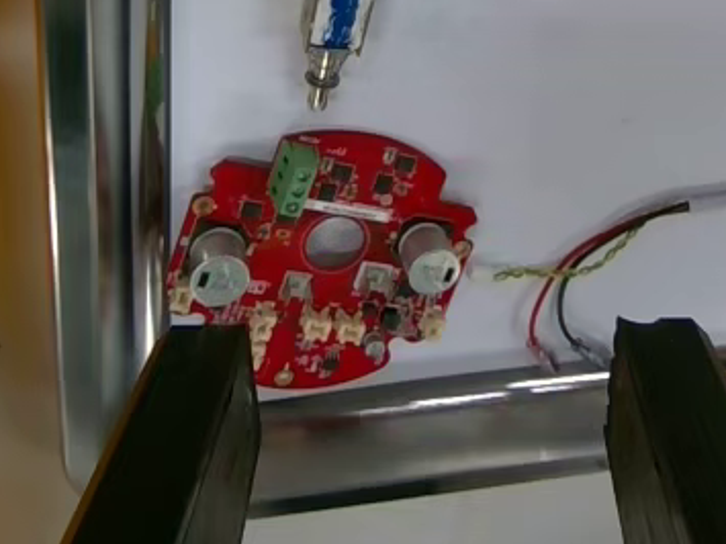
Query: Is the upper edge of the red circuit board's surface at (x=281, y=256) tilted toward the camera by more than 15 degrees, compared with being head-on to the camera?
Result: yes
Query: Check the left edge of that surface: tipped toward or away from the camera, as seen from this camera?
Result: toward
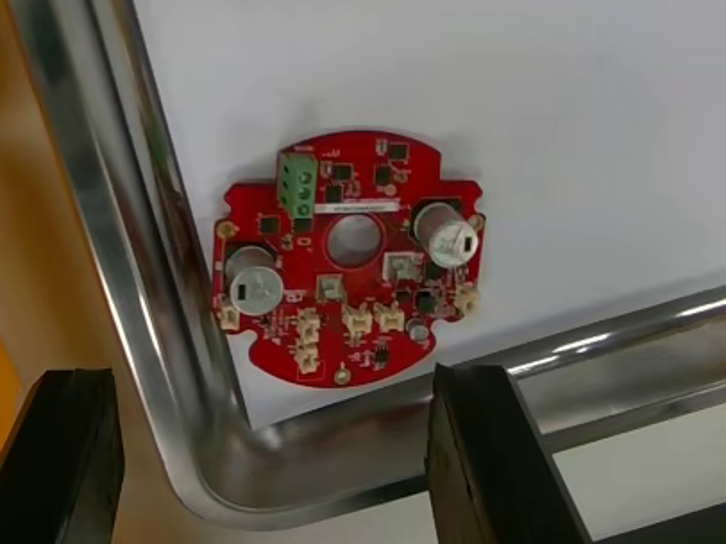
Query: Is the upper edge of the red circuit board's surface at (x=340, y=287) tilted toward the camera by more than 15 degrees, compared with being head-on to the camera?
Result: yes
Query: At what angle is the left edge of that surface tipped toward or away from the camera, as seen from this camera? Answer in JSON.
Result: {"direction": "toward", "degrees": 17}
